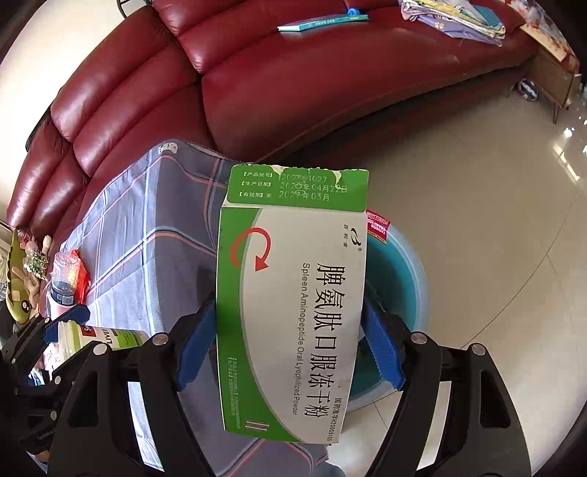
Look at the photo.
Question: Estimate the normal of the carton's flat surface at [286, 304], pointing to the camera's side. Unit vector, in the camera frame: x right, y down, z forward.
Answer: [-0.06, -0.10, -0.99]

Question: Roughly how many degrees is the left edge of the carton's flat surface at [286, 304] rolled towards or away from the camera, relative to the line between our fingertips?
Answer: 4 degrees away

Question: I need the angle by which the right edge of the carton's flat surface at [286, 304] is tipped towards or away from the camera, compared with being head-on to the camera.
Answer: 5 degrees towards

